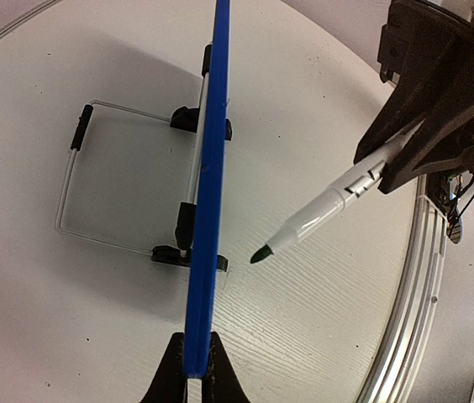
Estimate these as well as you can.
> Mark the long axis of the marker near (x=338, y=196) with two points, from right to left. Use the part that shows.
(x=420, y=123) and (x=250, y=263)
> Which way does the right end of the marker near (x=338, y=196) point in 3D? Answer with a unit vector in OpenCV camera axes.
[0.81, -0.53, 0.27]
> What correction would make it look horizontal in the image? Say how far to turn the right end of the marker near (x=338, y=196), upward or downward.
turn it downward by 40°
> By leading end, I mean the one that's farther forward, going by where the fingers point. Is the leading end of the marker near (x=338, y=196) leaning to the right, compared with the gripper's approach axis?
yes
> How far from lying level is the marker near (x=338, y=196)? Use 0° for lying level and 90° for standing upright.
13°
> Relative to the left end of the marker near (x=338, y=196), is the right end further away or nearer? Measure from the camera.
further away
